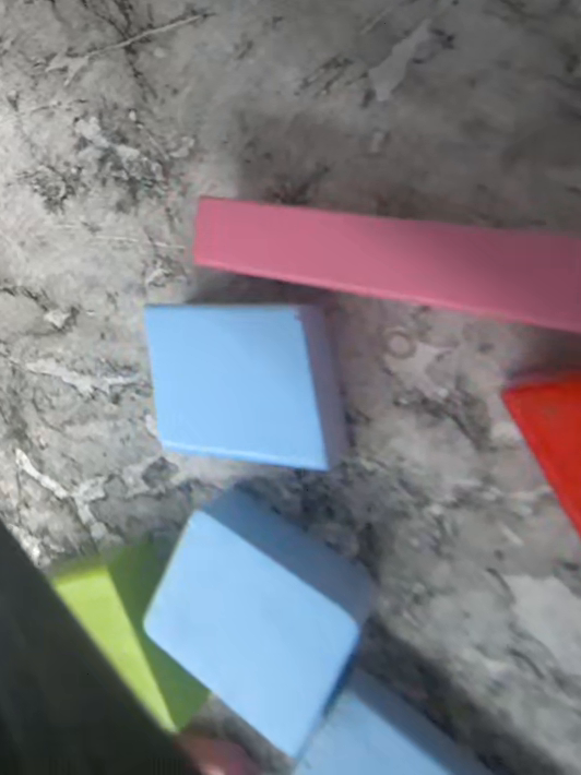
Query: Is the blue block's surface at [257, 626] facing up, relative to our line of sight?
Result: No
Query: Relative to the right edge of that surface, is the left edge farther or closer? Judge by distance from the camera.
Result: Farther
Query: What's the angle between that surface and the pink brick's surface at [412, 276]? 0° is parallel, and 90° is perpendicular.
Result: 1 degree
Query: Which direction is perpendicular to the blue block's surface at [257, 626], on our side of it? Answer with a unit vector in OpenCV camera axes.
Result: x=-0.19, y=0.10, z=-0.98
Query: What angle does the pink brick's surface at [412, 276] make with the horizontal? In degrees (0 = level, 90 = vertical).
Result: 2 degrees
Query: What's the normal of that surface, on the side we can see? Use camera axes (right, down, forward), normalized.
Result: x=-0.20, y=0.11, z=-0.97
